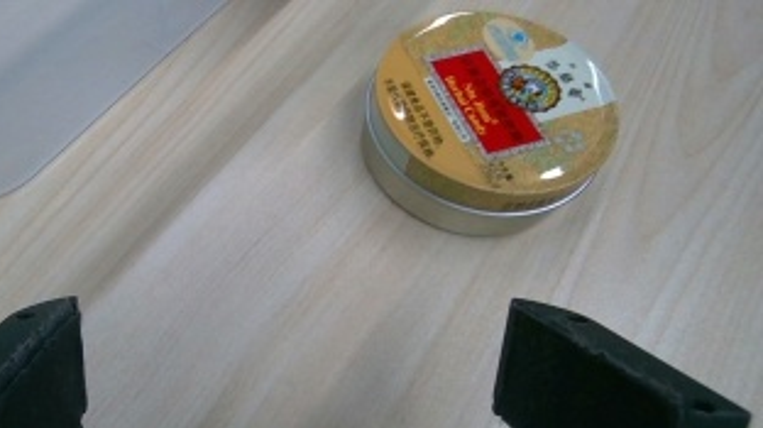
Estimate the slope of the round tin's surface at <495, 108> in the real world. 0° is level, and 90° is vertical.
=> 0°.
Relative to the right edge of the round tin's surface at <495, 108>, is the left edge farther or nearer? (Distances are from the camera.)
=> Nearer.
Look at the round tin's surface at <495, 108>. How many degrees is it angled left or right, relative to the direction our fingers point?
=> Right by 1°.
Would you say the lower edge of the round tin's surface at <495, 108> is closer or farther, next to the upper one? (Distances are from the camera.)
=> Closer.
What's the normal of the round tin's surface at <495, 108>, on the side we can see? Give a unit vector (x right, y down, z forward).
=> [0.23, -0.52, -0.82]
